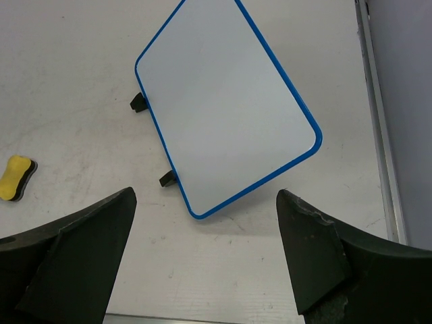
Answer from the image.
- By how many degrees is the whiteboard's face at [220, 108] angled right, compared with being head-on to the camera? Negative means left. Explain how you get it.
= Normal (right, down, forward): x=-0.60, y=-0.02, z=-0.80
Result: -37
